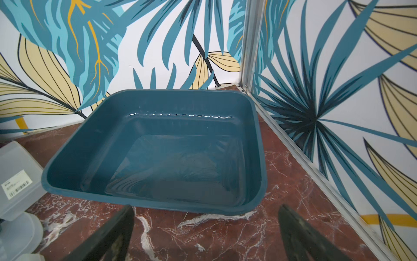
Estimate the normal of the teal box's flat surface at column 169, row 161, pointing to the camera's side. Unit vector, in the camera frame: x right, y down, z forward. [-0.04, -0.67, -0.74]
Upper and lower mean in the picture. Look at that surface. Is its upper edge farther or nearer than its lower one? Farther.
